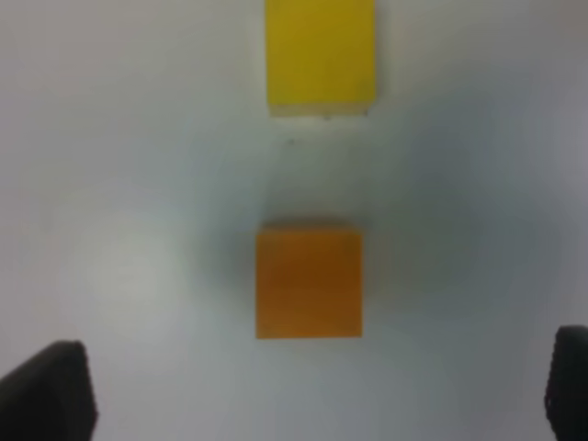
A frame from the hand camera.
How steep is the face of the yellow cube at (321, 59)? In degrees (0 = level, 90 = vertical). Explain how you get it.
Normal (right, down, forward): [0.03, 0.00, -1.00]
Up: [0.04, 0.01, -1.00]
Result: 1°
